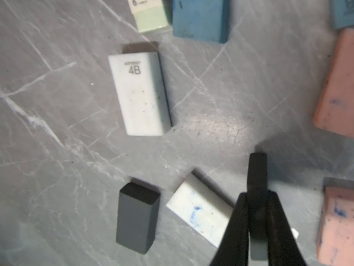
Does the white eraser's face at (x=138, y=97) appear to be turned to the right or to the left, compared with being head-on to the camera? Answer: left
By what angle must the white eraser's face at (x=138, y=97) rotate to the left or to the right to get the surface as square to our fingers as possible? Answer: turn it right by 9 degrees
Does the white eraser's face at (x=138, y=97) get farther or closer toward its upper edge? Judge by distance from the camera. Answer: closer
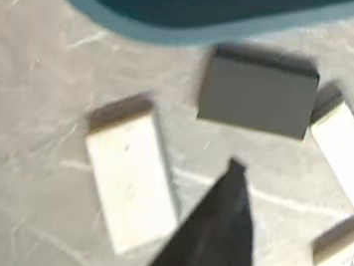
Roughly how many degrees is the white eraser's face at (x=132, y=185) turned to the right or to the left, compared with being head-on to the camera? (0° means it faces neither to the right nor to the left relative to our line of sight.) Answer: left by 7 degrees
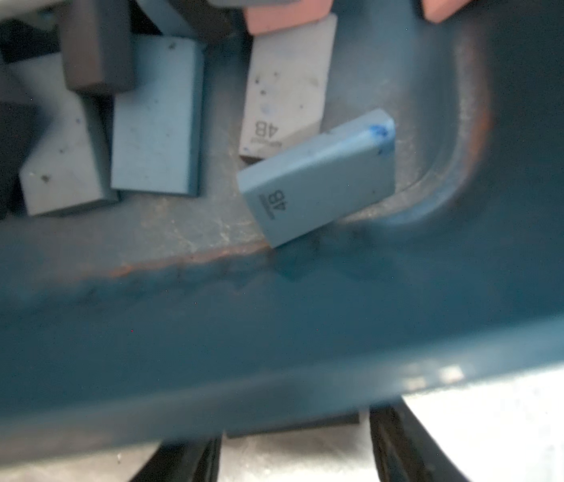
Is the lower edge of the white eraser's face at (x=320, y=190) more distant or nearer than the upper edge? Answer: more distant
